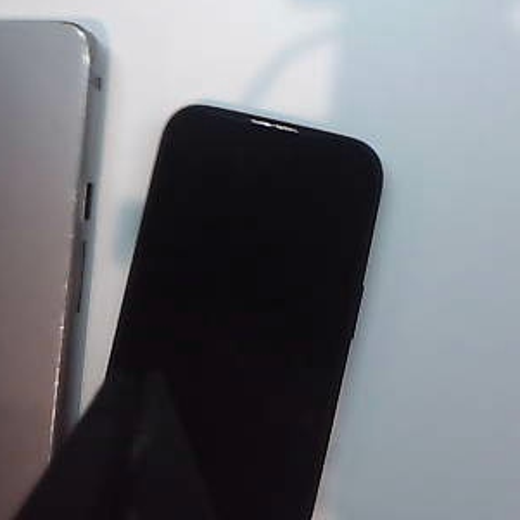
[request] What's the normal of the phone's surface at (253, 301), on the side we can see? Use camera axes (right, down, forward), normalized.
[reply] x=-0.22, y=0.11, z=-0.97
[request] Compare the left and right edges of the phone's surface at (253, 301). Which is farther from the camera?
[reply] left
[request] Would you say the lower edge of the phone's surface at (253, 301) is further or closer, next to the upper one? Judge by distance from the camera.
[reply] further
